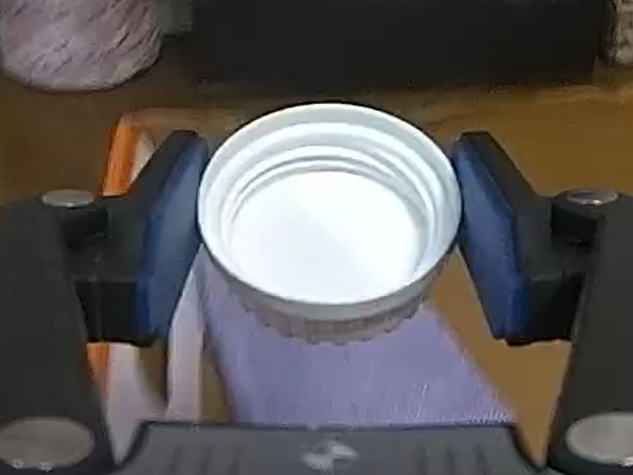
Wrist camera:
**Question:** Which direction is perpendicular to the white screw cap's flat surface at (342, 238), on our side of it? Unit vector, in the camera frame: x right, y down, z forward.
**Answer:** (-0.09, -0.49, -0.87)

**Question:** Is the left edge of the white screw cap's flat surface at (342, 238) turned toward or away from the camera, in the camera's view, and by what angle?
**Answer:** 5 deg away

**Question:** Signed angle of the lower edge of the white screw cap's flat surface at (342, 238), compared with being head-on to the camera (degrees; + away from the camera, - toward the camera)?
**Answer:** -30

